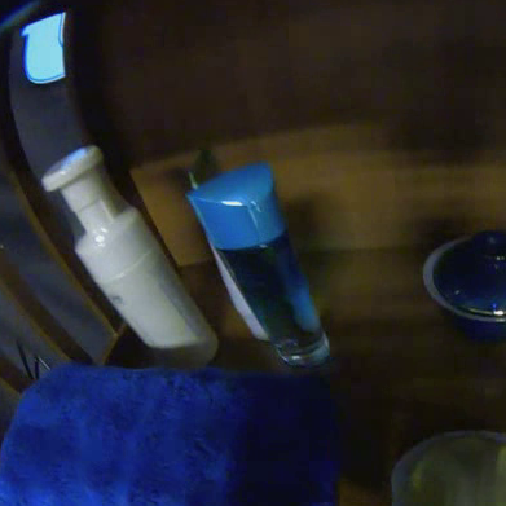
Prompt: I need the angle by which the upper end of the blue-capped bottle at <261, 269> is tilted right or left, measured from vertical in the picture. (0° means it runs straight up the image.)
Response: left by 22°

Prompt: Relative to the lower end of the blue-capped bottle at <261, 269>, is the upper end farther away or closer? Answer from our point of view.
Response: closer

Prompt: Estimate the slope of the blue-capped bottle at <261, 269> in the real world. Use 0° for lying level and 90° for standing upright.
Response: 87°

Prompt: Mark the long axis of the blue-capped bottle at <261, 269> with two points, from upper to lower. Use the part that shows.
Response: <225, 168> and <306, 369>

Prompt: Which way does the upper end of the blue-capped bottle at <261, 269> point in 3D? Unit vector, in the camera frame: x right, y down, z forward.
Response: (-0.30, -0.79, -0.53)

